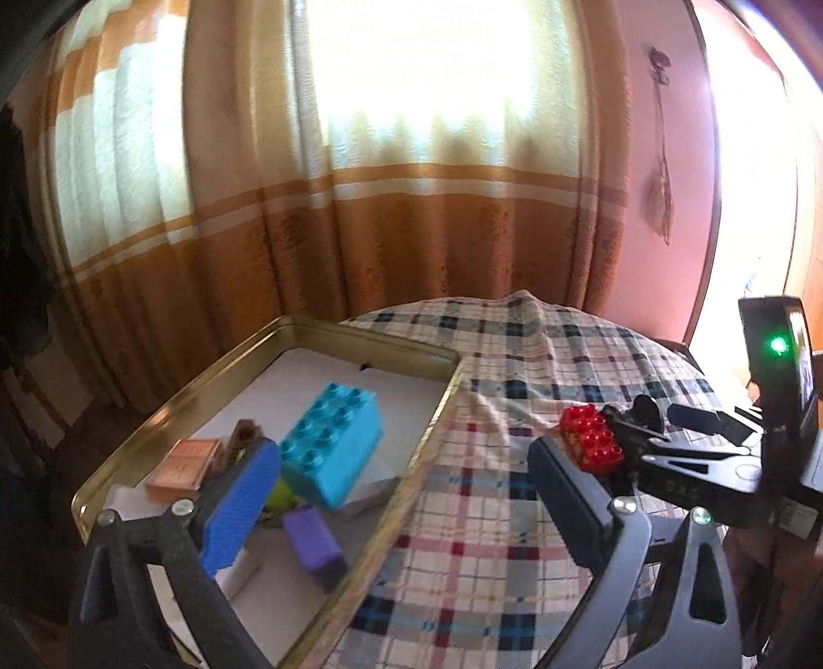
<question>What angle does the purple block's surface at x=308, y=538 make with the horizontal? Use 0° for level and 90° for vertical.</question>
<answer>8 deg.</answer>
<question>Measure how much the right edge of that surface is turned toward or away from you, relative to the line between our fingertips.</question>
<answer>4 deg toward.</answer>
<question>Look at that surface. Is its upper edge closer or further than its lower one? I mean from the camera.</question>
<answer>Further.</answer>
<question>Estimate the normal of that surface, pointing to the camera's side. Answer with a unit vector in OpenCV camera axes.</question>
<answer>(-0.05, -0.91, -0.41)</answer>
